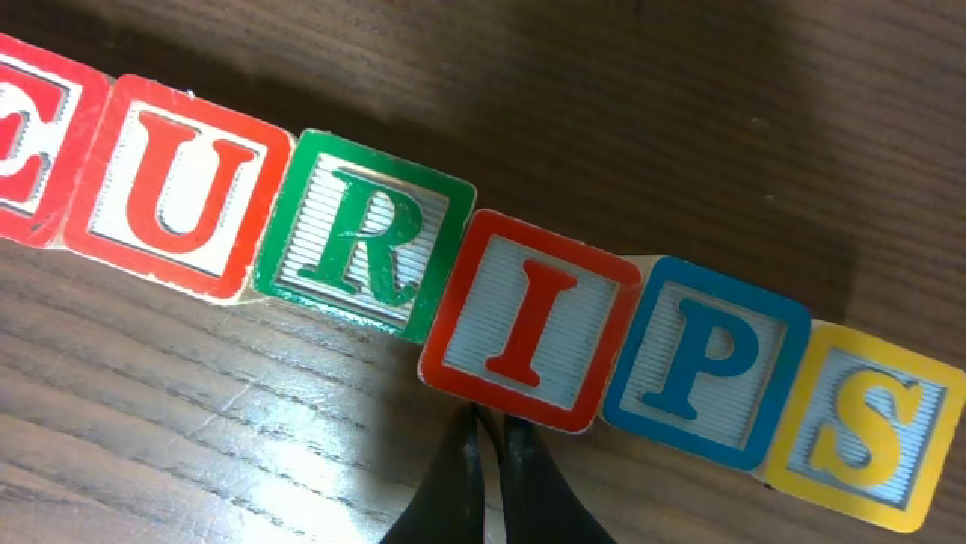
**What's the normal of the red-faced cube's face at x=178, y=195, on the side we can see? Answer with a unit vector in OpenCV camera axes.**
(0.05, 0.03, -1.00)

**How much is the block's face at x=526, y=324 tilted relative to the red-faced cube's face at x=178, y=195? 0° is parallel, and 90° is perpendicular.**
0 degrees.

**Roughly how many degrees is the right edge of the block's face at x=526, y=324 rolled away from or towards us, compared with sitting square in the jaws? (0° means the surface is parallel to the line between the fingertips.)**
3 degrees away.

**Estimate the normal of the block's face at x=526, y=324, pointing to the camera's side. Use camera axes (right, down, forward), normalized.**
(0.05, 0.03, -1.00)

